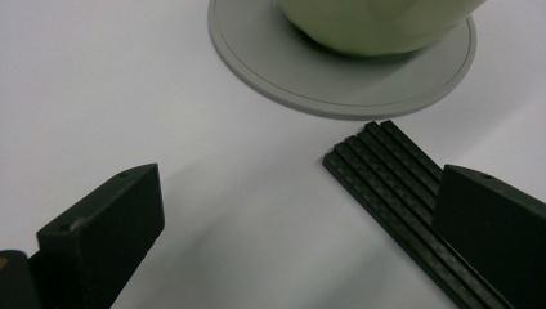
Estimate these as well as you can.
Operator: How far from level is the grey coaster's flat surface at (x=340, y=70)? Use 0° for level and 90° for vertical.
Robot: 1 degree.
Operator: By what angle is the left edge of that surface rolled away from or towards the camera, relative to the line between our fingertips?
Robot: 1 degree towards.
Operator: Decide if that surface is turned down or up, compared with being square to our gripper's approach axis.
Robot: Up.
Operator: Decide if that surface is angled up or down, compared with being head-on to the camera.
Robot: Up.
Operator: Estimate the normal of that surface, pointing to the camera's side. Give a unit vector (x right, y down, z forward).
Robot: x=0.01, y=-0.45, z=-0.89
